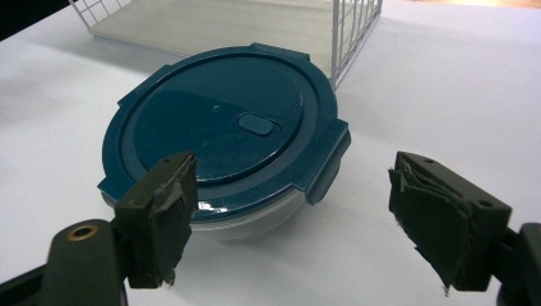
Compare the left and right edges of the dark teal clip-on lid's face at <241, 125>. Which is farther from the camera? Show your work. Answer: Normal (right, down, forward): [-0.13, -0.61, -0.78]
Result: left
